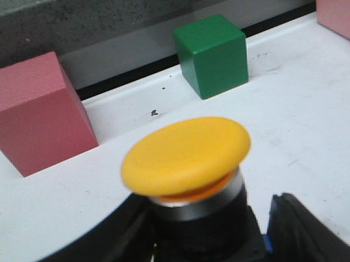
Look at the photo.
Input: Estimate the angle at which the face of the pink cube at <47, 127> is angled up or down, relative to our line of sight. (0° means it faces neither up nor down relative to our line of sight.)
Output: down by 35 degrees
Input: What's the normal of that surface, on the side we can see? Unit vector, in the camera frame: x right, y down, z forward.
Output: (0.35, 0.58, -0.73)
